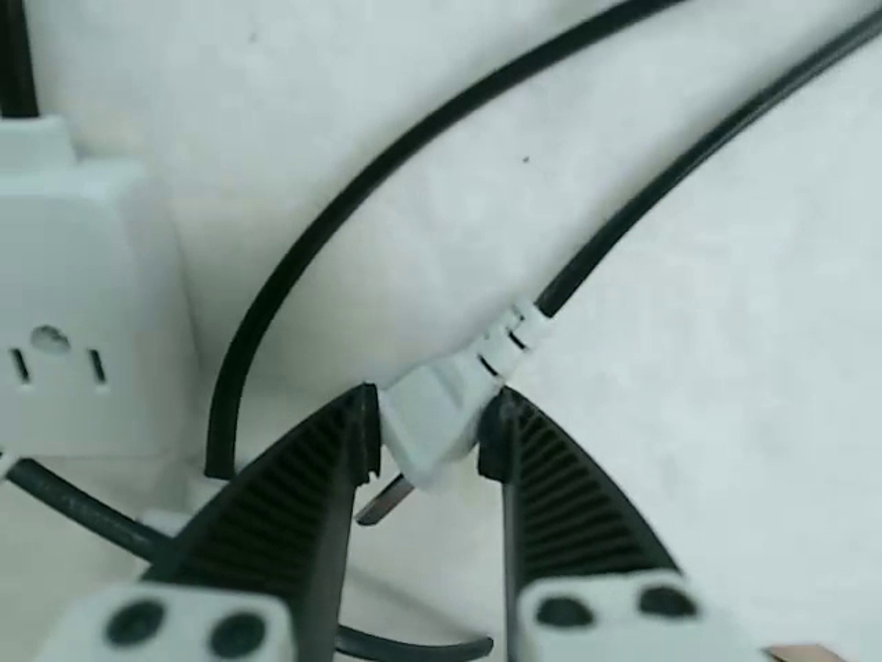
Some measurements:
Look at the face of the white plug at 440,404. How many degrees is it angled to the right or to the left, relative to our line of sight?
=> 12° left
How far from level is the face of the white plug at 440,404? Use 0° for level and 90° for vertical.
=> 31°
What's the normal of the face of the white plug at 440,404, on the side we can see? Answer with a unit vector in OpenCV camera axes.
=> (-0.20, 0.02, -0.98)
